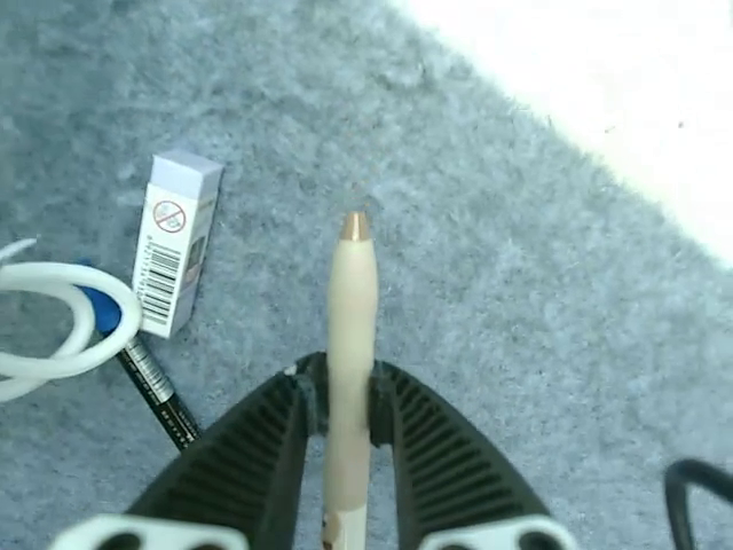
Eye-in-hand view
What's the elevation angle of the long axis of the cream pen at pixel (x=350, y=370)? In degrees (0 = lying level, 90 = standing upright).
8°
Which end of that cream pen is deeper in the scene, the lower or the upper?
Lower
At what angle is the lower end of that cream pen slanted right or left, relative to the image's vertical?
Left by 2°
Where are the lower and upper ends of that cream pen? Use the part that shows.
(x=342, y=549) and (x=357, y=212)
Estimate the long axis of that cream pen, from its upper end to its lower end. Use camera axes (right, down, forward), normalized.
[-0.05, 0.95, 0.31]
